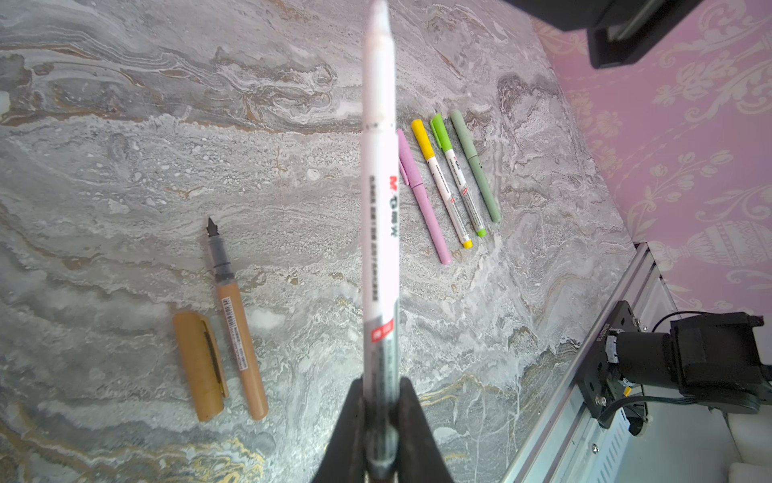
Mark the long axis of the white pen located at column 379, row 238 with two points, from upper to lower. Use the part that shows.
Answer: column 377, row 0 and column 380, row 479
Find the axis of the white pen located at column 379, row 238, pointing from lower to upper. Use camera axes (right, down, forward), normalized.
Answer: x=0.00, y=-0.99, z=-0.12
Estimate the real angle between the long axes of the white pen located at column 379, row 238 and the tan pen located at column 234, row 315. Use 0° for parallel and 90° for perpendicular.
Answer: 22 degrees.
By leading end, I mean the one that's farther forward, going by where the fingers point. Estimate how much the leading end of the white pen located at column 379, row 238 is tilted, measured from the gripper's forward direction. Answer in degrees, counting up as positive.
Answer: 69
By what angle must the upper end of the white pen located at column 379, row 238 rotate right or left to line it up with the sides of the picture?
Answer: 0 degrees.
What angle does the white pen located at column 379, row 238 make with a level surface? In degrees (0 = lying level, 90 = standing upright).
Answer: 19 degrees.
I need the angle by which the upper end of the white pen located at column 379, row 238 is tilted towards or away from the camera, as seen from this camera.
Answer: Towards the camera by 11 degrees.
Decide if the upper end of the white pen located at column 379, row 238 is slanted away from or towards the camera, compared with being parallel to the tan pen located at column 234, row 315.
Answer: Towards the camera.
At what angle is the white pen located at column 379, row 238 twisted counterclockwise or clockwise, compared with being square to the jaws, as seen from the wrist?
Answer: 0 degrees.
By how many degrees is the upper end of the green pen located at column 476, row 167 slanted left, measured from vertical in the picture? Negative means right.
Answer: 21
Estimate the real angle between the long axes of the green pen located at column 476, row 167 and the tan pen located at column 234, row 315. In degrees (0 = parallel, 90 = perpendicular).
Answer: 6 degrees.
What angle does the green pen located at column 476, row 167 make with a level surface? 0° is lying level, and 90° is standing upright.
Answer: 2 degrees.
